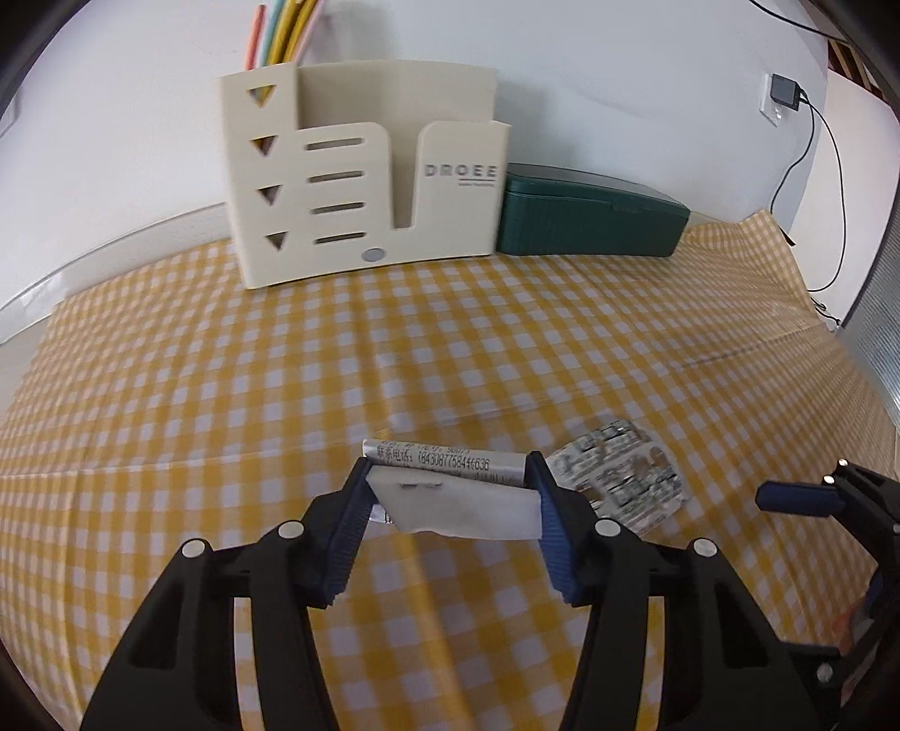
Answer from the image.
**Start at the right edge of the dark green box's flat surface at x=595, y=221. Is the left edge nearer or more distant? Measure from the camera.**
Nearer

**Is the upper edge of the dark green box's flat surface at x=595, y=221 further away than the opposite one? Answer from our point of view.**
No

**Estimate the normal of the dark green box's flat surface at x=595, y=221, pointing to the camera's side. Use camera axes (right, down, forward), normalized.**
[0.33, 0.68, -0.65]

